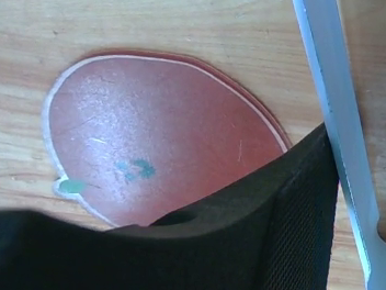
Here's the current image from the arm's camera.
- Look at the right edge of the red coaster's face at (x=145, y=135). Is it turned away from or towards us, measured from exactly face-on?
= towards
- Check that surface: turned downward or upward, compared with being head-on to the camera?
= down
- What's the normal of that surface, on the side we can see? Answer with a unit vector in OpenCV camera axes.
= [-0.33, 0.67, -0.66]
